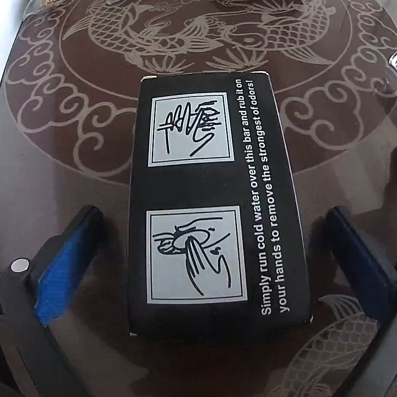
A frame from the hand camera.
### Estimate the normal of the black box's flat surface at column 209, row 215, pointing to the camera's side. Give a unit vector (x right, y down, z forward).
[-0.05, -0.29, -0.96]

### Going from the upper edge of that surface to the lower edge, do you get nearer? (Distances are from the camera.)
yes

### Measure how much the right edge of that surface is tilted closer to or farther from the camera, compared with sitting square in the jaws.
1 degree closer

